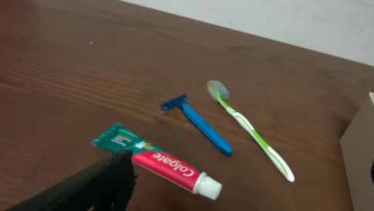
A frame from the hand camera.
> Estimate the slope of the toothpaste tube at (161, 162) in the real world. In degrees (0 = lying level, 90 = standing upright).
4°.
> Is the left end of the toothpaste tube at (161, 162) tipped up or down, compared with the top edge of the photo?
Up.
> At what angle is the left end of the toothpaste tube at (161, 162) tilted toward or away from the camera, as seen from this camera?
Away from the camera by 27°.
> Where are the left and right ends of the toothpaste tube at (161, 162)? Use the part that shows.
(102, 127) and (218, 195)
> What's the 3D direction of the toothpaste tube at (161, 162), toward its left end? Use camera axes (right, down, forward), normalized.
[-0.80, -0.40, 0.45]
